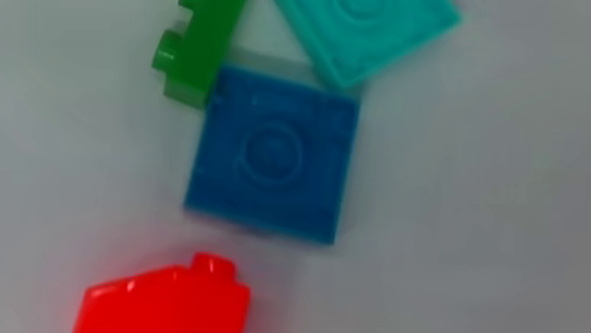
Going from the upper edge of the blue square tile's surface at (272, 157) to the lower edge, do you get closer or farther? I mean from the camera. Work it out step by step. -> Normal (right, down, forward): x=0.22, y=-0.16, z=-0.96
Result: Closer.
